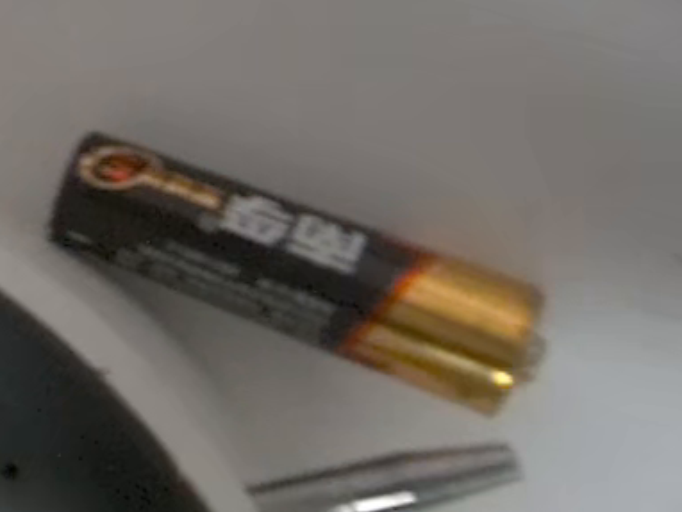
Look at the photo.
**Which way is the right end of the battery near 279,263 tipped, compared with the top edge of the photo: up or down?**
Down.

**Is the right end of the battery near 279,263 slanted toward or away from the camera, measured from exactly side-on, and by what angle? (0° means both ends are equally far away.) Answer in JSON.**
{"direction": "toward", "degrees": 5}

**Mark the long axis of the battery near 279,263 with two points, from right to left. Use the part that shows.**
538,364 and 62,179

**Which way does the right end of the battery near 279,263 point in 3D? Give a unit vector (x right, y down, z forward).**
x=0.93, y=0.36, z=-0.05

